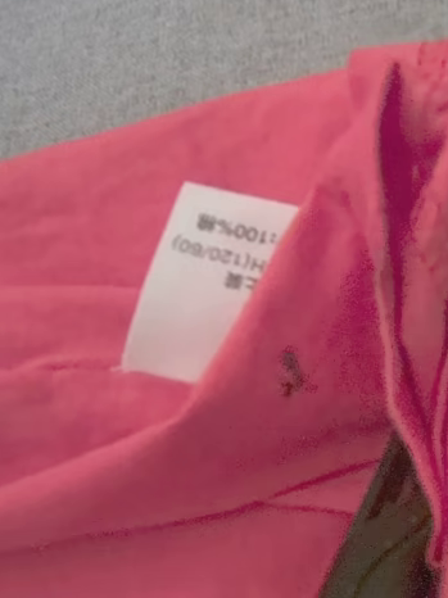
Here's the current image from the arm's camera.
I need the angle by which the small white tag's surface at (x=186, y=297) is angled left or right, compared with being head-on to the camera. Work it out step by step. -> Normal (right, down, forward): [-0.44, -0.19, -0.88]
Result: 29 degrees left
